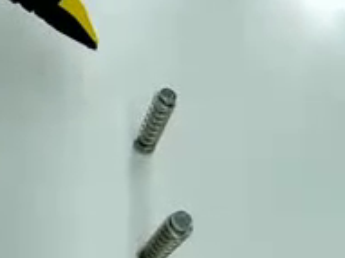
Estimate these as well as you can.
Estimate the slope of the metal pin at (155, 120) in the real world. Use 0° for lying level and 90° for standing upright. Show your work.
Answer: Ends: lower (140, 152); upper (170, 89)
Axis, upper to lower (right, down, forward): (-0.33, 0.60, 0.73)
Up: (0.34, -0.60, -0.72)
Result: 89 degrees
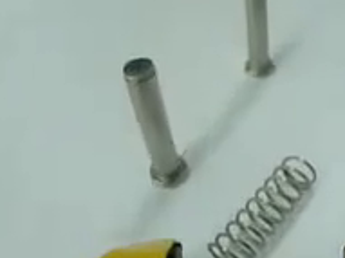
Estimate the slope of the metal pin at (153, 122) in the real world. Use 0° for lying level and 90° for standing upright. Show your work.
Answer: Ends: upper (135, 58); lower (174, 185)
Axis, lower to upper (right, down, forward): (-0.19, -0.70, -0.68)
Up: (-0.19, -0.71, -0.68)
Result: 90 degrees
